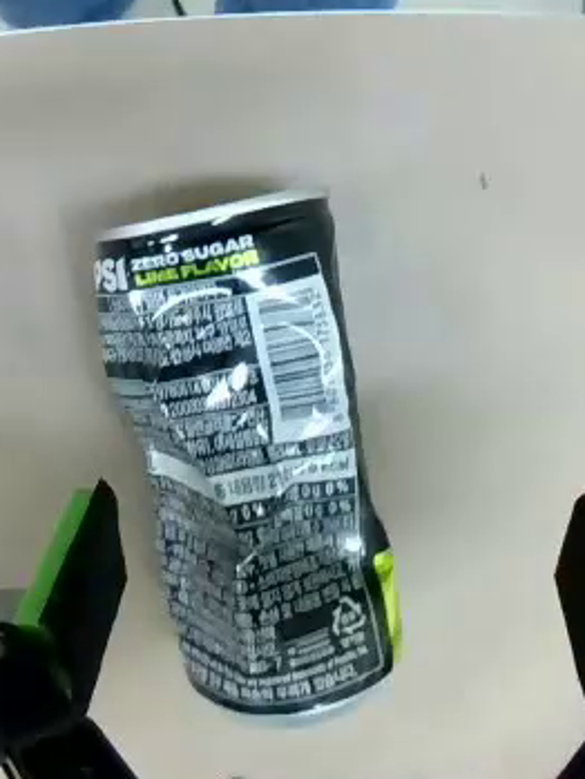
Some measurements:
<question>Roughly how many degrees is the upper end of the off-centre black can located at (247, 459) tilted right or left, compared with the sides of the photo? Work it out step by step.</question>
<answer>Ends: upper (202, 205); lower (297, 713)
Result: left by 11 degrees</answer>
